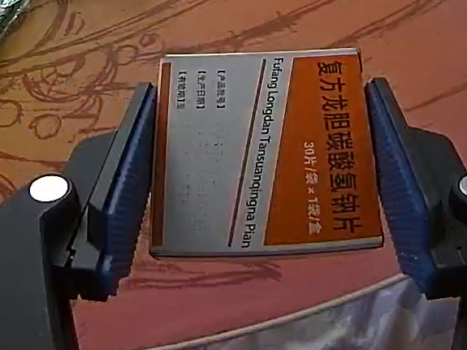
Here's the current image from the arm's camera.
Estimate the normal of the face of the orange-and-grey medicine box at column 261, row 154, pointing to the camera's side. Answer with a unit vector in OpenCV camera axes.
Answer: x=-0.10, y=-0.22, z=-0.97
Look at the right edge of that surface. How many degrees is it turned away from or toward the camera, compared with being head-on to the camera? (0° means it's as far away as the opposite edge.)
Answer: Toward by 3 degrees.
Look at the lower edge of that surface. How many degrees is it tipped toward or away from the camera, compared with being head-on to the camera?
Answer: Toward by 15 degrees.
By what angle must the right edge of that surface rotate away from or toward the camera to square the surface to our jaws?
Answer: Turn it away from the camera by 2 degrees.
